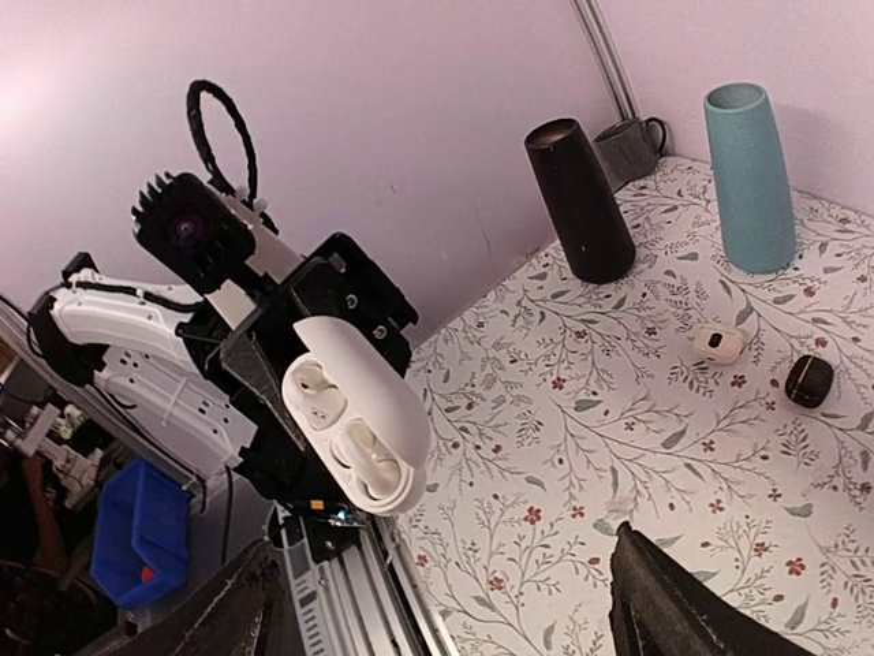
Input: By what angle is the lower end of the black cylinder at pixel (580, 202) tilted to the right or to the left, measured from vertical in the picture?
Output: To the right by 22°
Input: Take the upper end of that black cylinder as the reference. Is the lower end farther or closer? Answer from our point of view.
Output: Farther
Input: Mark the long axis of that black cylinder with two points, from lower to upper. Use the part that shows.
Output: (610, 281) and (546, 124)
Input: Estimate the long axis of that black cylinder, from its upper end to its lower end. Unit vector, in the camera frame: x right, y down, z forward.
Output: (0.48, 0.69, 0.54)
